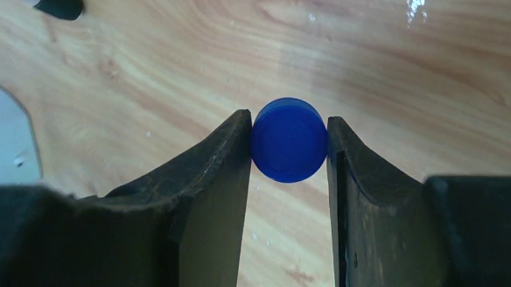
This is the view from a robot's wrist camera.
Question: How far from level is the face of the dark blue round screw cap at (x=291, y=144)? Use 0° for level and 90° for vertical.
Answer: 38°.

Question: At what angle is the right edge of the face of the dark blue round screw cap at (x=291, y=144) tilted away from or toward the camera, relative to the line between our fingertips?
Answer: 0°.

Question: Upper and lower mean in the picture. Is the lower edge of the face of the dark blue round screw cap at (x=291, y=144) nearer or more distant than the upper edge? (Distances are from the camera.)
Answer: More distant.

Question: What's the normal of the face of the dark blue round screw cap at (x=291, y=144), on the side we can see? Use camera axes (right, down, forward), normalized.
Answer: [-0.14, 0.24, -0.96]

